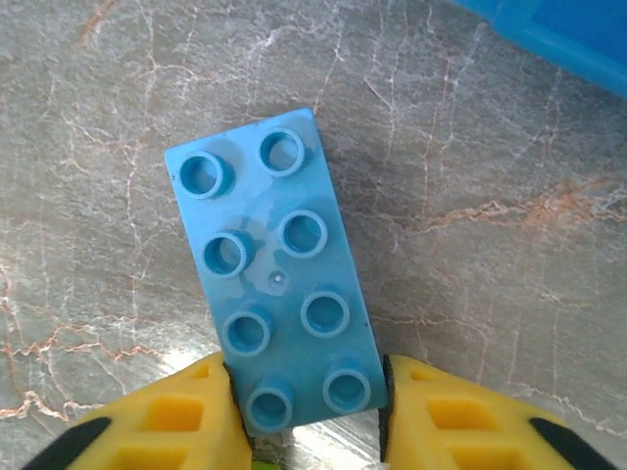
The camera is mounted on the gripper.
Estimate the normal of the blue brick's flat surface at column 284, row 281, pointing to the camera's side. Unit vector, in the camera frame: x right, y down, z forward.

x=-0.08, y=0.10, z=-0.99

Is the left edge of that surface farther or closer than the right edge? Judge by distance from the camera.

farther

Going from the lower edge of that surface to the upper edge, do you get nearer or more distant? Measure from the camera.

nearer

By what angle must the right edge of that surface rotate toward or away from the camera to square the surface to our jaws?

turn it away from the camera by 4°

